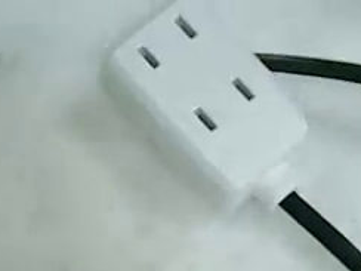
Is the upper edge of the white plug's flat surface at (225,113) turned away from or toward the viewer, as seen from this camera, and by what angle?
Away from the viewer by 22 deg.
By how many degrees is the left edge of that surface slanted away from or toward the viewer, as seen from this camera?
Toward the viewer by 4 deg.
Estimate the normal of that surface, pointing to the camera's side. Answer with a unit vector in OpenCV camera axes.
(0.01, -0.34, -0.94)
